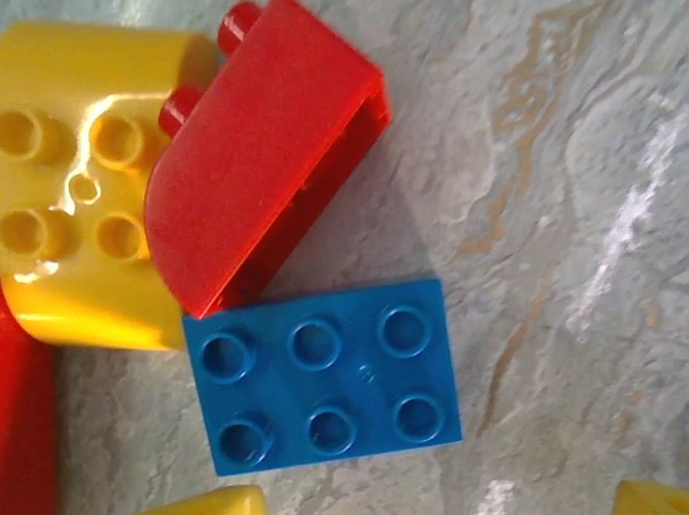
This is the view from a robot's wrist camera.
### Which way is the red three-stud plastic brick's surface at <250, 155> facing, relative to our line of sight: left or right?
left

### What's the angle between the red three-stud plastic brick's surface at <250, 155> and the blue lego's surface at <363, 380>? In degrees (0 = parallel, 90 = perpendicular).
8°

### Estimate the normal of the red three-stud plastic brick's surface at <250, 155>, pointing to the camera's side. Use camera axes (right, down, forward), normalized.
(-0.19, 0.00, -0.98)

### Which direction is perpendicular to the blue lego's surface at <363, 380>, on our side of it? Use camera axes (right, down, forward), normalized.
(-0.06, 0.05, -1.00)

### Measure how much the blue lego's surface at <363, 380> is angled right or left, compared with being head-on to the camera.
left by 2°

